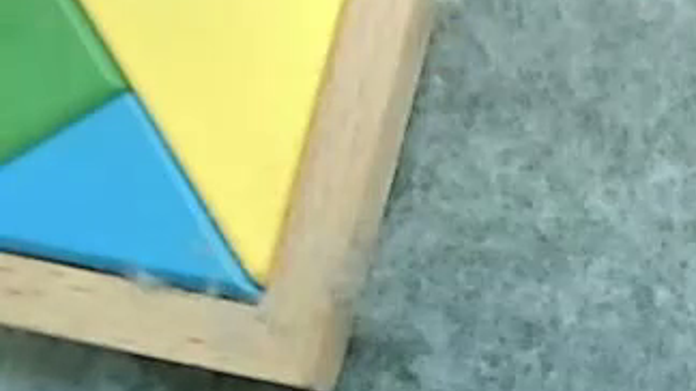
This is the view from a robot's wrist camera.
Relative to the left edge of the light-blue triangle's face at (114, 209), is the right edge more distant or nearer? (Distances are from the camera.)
Nearer.

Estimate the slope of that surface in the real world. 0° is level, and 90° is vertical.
1 deg.

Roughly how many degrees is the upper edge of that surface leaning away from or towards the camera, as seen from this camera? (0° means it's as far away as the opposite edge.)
Away by 16 deg.

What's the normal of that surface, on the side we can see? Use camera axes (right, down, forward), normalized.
[-0.28, -0.27, -0.92]

